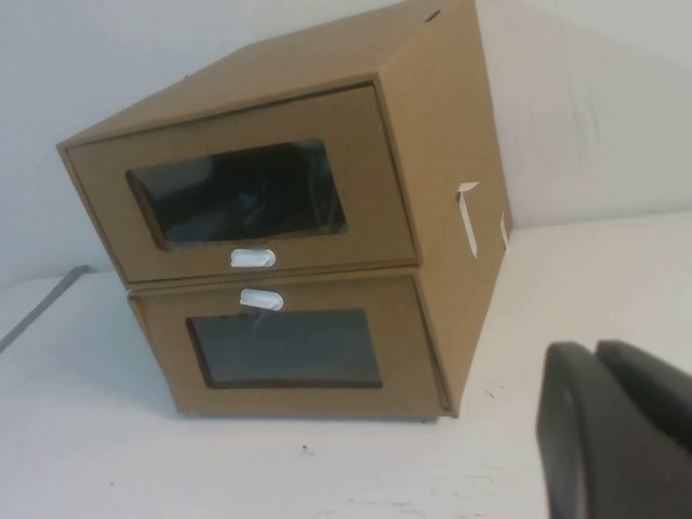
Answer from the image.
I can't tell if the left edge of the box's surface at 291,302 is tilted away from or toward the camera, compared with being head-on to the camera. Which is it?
Away
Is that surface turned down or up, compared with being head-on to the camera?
Down
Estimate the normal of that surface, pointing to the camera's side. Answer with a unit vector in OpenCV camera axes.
(-0.31, 0.51, -0.80)
